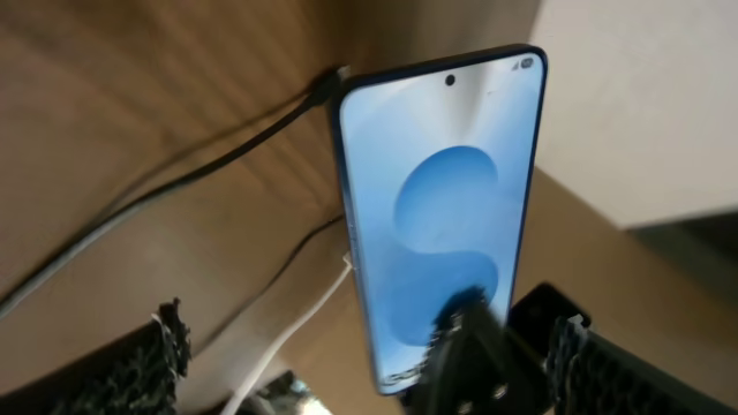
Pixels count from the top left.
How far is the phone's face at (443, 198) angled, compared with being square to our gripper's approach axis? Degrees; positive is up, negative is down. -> -2
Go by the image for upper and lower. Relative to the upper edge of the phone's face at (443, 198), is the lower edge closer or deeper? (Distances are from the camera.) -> deeper
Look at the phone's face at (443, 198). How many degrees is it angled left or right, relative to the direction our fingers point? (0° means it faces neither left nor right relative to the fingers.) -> right by 26 degrees
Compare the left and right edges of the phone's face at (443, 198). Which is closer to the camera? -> the left edge
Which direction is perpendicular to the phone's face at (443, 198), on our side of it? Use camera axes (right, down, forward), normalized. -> (0.43, 0.42, -0.80)
